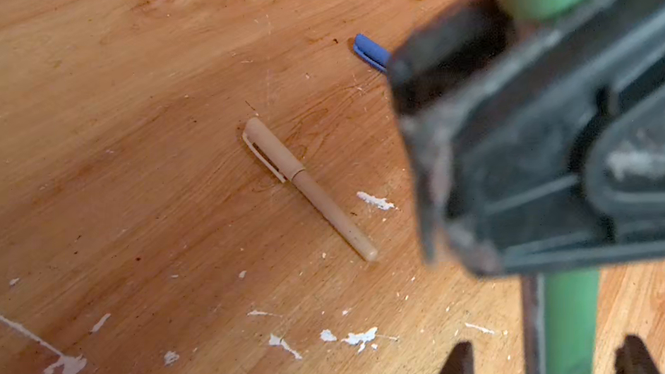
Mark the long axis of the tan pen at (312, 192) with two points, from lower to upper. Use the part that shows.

(376, 257) and (244, 124)

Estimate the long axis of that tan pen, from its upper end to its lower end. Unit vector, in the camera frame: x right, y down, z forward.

[0.65, 0.65, -0.40]

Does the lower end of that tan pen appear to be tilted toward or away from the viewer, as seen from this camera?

Toward.

